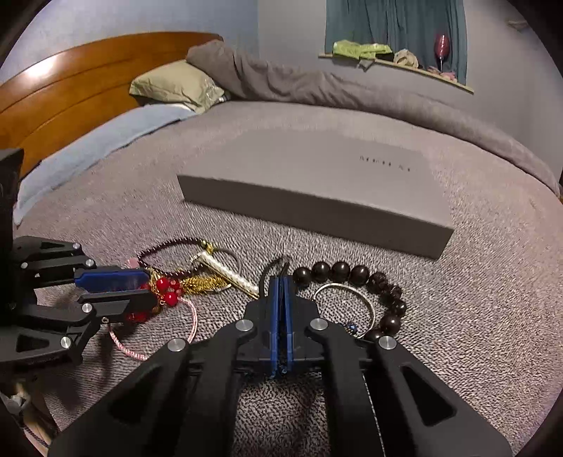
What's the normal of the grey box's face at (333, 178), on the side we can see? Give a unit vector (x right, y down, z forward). [-0.05, -0.75, -0.66]
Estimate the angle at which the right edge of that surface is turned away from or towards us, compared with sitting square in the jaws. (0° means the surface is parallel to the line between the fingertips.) 4 degrees towards
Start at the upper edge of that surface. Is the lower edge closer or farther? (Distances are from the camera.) Closer
